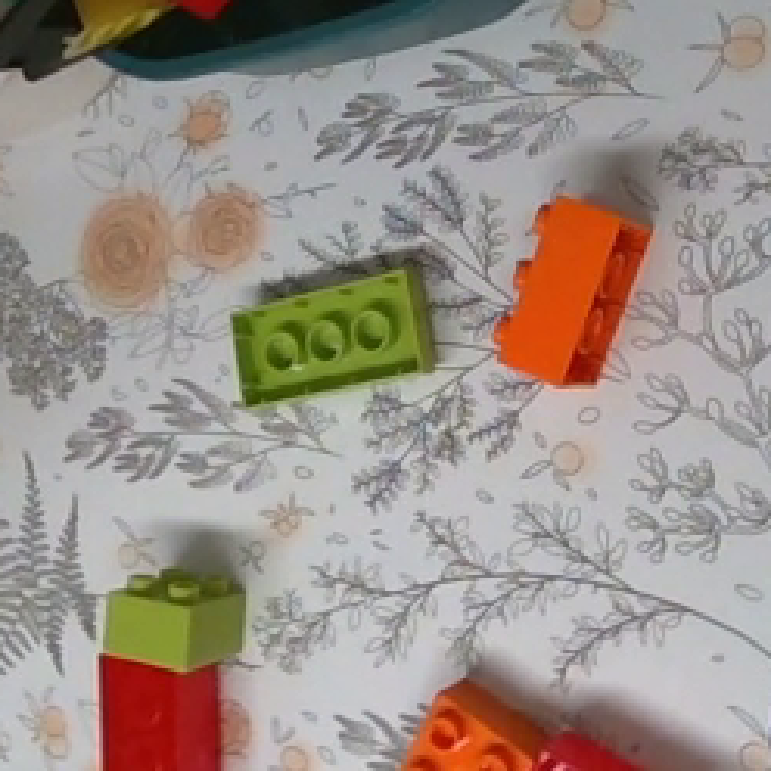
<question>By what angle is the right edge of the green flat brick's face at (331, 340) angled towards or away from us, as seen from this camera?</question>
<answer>28 degrees towards</answer>
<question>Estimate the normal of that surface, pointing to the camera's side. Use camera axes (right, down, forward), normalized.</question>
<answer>x=-0.42, y=0.04, z=-0.90</answer>
